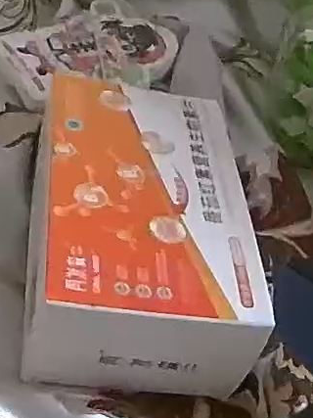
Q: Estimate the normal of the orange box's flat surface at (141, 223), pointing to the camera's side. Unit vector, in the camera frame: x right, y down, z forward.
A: [0.27, -0.71, -0.65]
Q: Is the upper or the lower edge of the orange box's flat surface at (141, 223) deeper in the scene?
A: the upper edge
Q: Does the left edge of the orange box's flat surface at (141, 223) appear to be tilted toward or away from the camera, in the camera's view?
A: toward the camera
